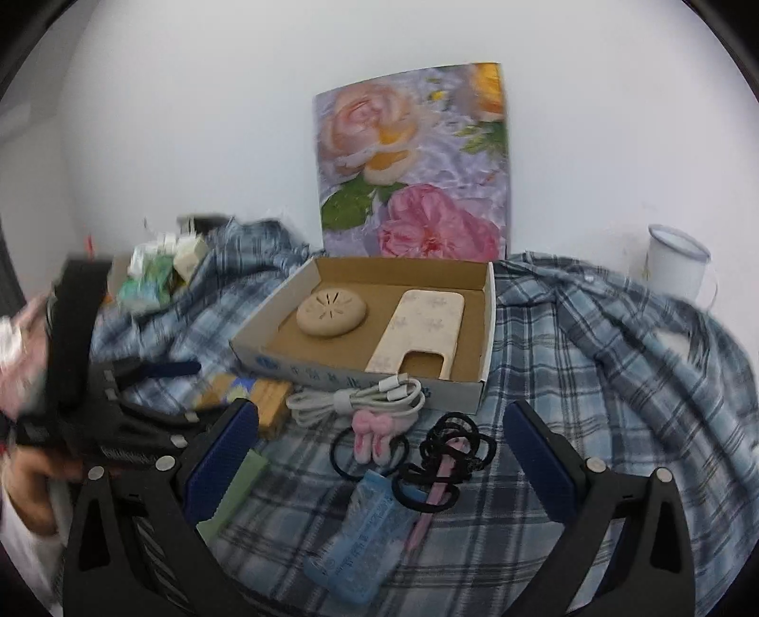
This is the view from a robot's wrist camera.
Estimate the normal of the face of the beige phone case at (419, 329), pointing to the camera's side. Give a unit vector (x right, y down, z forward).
x=-0.13, y=-0.82, z=-0.56
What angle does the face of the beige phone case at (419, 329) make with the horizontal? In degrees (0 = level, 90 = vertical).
2°
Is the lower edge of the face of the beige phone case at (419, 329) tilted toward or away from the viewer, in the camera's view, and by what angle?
toward by 51°
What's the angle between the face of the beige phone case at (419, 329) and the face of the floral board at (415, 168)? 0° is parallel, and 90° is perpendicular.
77°
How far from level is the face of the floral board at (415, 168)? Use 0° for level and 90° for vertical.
78°
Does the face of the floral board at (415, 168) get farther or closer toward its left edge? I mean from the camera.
farther
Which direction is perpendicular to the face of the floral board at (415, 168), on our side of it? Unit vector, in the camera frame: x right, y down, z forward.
x=-0.47, y=0.34, z=-0.81
